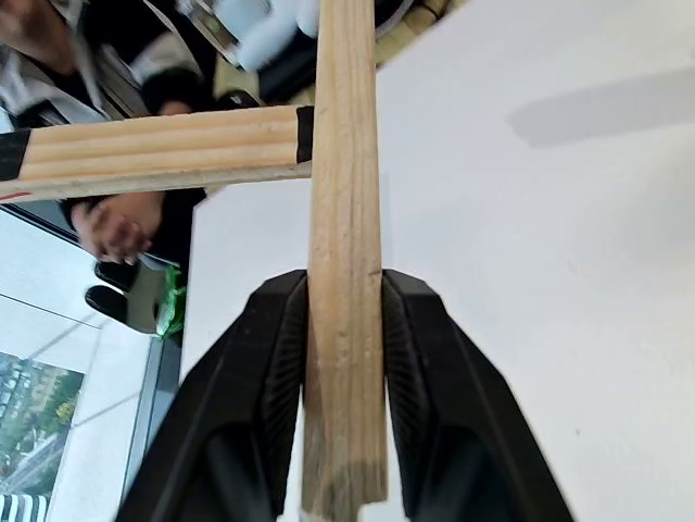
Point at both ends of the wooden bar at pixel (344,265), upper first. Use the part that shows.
(345,0) and (343,521)
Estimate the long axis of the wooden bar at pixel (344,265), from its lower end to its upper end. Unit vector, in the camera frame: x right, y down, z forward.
(0.00, -0.94, 0.35)
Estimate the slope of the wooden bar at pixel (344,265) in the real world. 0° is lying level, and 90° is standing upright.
12°.
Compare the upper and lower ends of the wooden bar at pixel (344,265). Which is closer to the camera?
Lower.
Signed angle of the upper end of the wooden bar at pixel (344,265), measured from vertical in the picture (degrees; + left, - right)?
0
